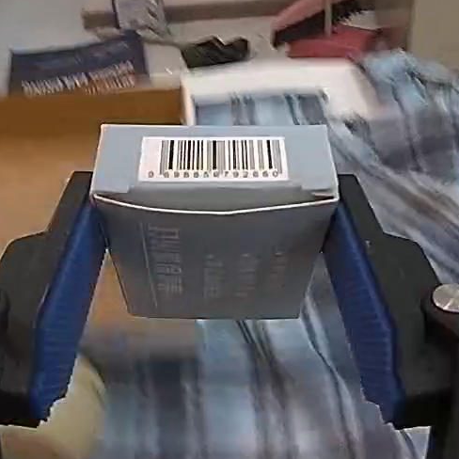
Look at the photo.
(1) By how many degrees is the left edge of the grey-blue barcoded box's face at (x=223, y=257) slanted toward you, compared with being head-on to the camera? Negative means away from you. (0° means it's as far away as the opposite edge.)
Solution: -1
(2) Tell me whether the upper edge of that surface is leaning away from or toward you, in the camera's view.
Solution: toward me
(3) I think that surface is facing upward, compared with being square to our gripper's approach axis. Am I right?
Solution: no
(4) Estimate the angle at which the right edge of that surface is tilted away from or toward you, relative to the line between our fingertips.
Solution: toward me by 2 degrees
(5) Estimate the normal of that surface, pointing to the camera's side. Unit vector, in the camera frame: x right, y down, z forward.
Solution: (0.00, 0.82, -0.57)
